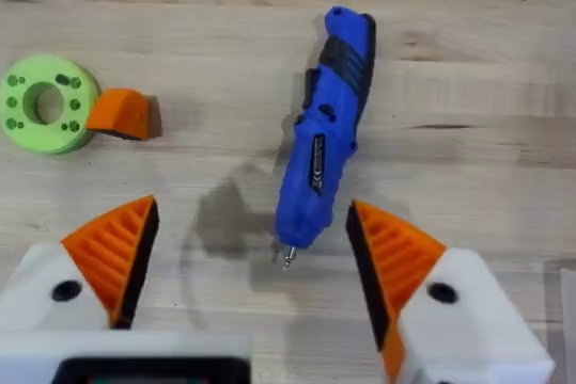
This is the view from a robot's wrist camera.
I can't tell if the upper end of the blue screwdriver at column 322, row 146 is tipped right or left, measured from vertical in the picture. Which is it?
Right.
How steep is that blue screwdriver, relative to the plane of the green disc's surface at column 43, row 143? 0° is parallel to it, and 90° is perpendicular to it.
3°.
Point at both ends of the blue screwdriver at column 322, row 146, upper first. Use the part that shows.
column 364, row 11 and column 285, row 269
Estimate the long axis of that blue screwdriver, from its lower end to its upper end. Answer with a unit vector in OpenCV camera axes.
(0.29, -0.96, 0.02)
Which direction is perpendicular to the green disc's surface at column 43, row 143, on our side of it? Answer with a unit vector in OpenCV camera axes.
(0.06, 0.05, -1.00)
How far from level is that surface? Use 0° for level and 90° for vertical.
1°.
